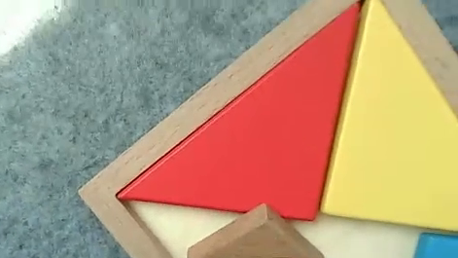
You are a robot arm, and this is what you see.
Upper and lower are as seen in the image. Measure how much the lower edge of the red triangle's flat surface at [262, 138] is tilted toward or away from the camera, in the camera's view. 0°
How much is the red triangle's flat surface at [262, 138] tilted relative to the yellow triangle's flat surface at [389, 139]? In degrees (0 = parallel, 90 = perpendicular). 2°
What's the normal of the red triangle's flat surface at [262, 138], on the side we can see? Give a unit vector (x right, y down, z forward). [0.04, -0.02, -1.00]
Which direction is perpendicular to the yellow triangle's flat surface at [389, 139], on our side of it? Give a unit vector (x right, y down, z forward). [0.07, 0.00, -1.00]
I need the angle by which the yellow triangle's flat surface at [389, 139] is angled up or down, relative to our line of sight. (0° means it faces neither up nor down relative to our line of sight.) 3° down
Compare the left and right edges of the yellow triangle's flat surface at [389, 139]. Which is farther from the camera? The right edge
